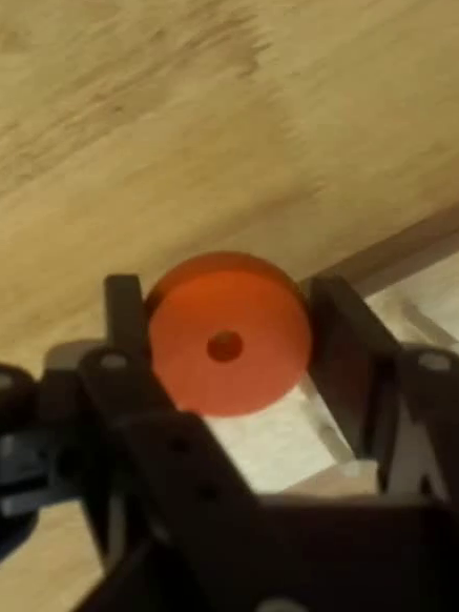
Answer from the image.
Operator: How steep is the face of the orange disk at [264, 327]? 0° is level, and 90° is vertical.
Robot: 9°
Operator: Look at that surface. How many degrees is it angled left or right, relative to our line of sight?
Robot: Right by 11°
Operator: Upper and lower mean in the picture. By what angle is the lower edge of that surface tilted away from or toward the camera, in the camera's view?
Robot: Away by 22°
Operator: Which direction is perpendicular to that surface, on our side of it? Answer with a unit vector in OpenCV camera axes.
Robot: (0.14, 0.35, -0.93)
